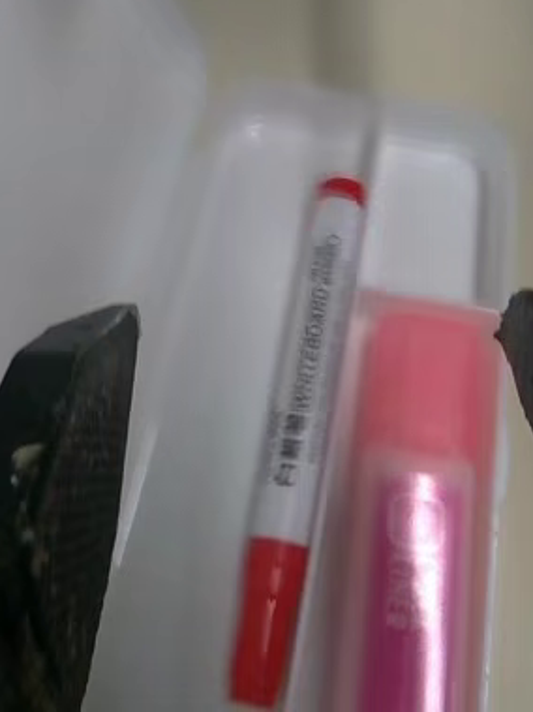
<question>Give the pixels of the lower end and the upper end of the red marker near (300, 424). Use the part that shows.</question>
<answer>(254, 706) and (339, 176)</answer>
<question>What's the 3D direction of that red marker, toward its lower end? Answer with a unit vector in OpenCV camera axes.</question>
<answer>[-0.18, 0.93, -0.32]</answer>
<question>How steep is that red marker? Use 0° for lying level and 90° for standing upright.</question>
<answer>2°</answer>
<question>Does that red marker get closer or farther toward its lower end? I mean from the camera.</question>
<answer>closer</answer>
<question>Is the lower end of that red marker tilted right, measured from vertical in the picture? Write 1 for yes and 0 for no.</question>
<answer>0</answer>
